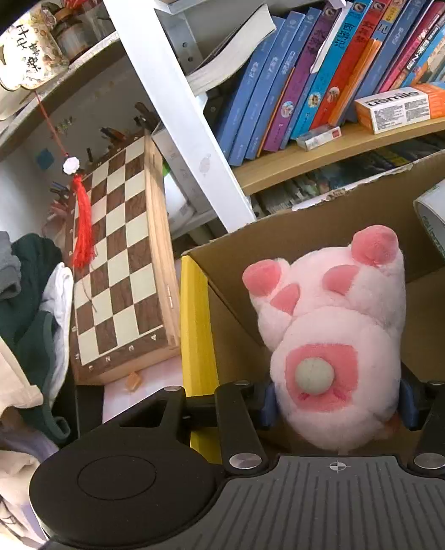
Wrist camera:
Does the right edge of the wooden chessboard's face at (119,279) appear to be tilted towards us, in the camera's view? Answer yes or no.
Yes.

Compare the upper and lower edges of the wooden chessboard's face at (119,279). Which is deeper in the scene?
The upper edge.

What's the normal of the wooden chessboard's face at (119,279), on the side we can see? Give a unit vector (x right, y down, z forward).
x=-0.42, y=-0.29, z=-0.86

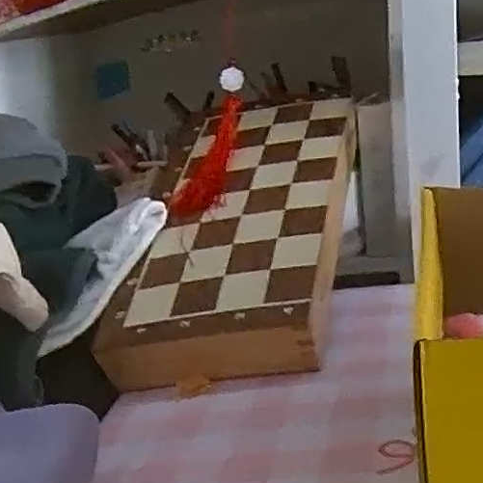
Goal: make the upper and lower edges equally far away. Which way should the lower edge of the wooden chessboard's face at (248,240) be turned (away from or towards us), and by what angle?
Turn it away from us by 51 degrees.

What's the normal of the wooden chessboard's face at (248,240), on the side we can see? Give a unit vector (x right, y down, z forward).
x=-0.26, y=-0.75, z=-0.61

